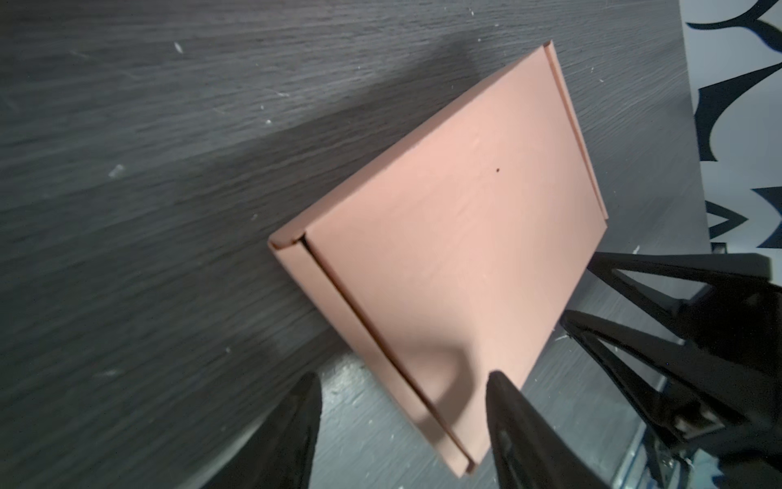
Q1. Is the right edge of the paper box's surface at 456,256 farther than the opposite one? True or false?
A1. true

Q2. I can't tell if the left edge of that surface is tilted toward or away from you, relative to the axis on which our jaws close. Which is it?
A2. toward

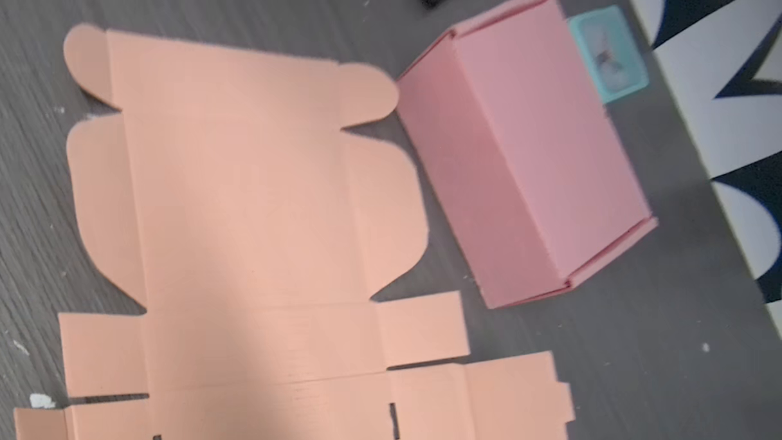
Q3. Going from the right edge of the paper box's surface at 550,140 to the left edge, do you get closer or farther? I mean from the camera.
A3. closer

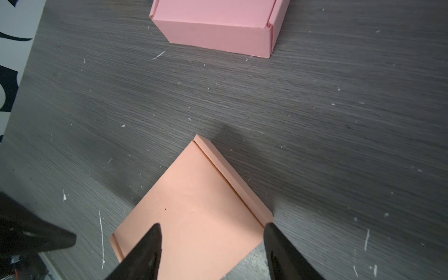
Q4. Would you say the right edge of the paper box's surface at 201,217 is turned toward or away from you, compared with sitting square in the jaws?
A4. toward

